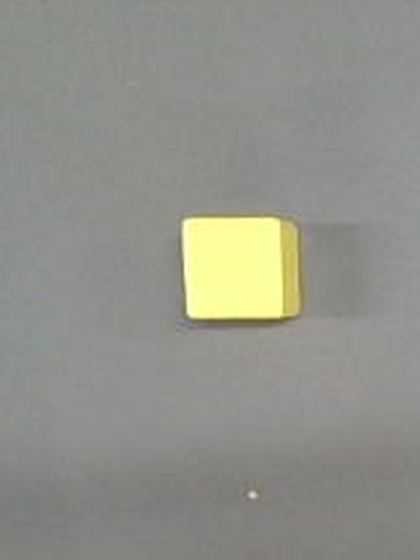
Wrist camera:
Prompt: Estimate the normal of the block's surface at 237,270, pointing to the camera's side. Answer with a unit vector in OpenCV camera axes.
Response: (-0.23, 0.06, -0.97)

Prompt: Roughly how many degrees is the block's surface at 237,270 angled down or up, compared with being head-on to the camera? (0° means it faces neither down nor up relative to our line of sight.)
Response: down by 3°

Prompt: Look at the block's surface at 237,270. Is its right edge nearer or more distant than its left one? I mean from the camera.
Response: nearer

